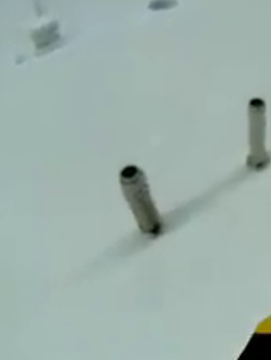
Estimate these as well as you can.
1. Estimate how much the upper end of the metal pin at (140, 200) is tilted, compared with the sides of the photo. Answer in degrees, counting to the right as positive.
-22
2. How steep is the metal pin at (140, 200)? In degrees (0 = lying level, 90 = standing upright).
89 deg
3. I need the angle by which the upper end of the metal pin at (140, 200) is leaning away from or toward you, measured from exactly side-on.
50 deg toward
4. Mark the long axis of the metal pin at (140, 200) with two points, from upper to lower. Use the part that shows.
(127, 166) and (154, 235)
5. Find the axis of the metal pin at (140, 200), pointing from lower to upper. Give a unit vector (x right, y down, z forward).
[-0.24, -0.64, -0.73]
